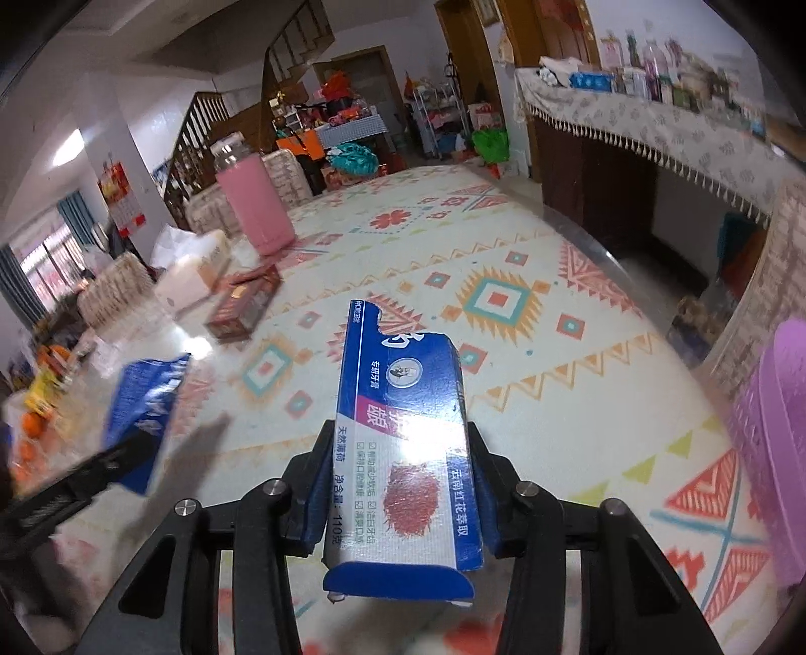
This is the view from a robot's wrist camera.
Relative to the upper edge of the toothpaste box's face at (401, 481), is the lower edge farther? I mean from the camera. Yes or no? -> No
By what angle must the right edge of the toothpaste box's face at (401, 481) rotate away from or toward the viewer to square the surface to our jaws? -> Turn it 2 degrees away from the viewer
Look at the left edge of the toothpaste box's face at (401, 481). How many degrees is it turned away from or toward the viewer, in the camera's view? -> 1 degree away
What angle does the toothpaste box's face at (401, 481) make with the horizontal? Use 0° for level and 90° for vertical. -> 14 degrees
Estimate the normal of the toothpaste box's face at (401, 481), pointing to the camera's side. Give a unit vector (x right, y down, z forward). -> x=-0.02, y=-0.74, z=-0.67
